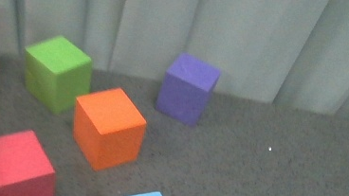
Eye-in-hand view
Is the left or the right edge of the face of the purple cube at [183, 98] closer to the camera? Right.
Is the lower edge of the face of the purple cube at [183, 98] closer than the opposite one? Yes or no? No.
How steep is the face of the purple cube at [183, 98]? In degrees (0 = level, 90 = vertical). 88°.
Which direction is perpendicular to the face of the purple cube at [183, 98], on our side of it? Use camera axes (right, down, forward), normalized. x=-0.37, y=0.47, z=-0.80
